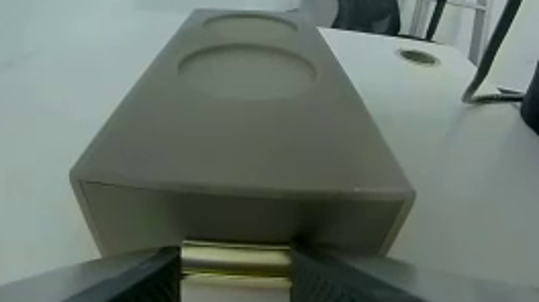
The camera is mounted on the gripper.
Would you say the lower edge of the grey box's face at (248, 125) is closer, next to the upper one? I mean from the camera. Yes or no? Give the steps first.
Normal (right, down, forward): [0.07, -0.75, -0.65]
Result: yes

